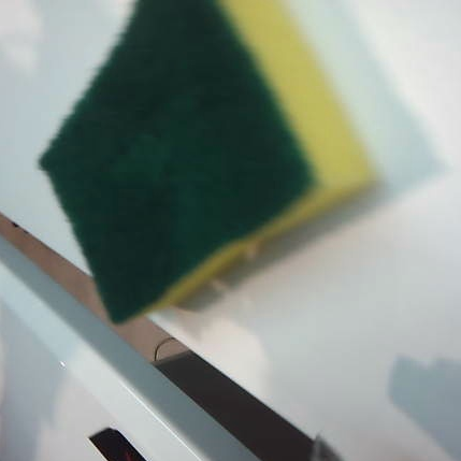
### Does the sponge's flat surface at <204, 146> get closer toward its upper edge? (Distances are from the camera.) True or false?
True

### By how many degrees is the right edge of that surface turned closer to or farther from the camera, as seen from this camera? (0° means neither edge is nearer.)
47° closer to the camera

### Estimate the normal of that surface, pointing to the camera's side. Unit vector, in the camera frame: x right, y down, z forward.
x=-0.70, y=0.22, z=-0.68

